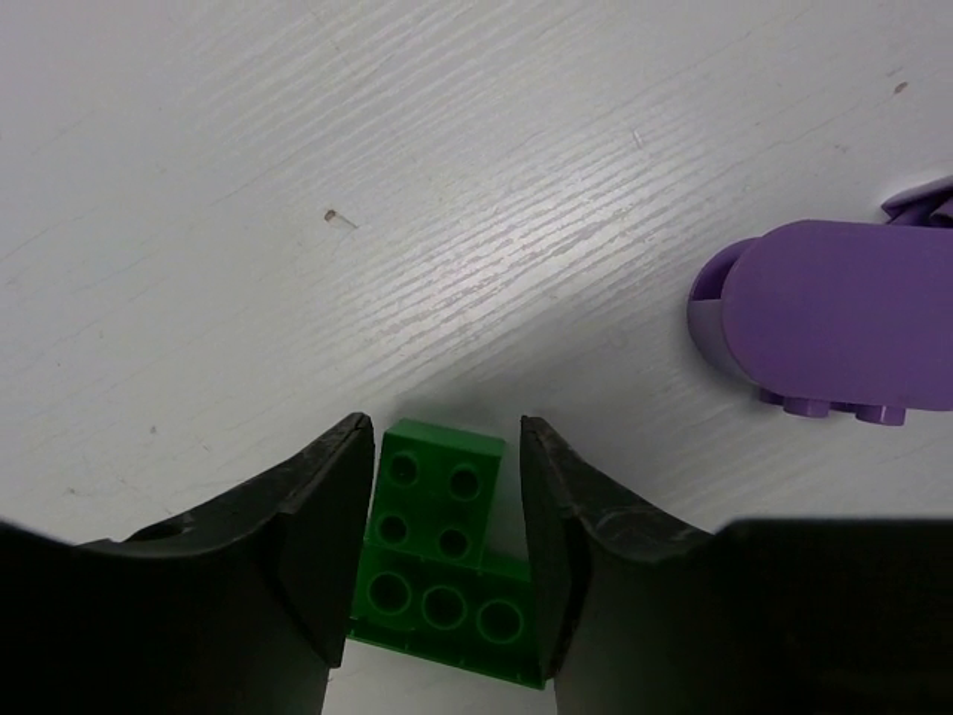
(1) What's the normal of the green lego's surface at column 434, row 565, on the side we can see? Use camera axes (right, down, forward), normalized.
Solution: (-0.11, 0.17, -0.98)
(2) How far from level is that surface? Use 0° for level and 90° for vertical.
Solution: 6 degrees
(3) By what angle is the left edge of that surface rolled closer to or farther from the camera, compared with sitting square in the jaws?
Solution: 7 degrees farther from the camera
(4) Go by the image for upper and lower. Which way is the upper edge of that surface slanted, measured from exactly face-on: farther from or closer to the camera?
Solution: closer to the camera
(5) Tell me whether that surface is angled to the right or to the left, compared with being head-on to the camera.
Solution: to the left
